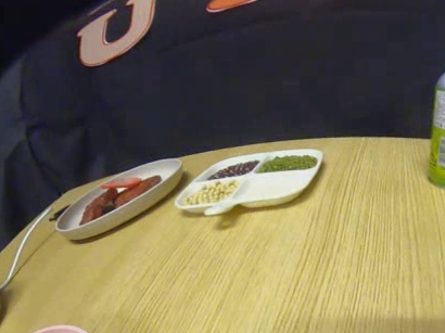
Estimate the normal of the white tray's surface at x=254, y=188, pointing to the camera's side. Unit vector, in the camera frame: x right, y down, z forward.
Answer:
(-0.30, -0.90, -0.33)
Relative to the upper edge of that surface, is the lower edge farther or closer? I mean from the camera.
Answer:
closer
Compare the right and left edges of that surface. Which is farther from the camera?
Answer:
left
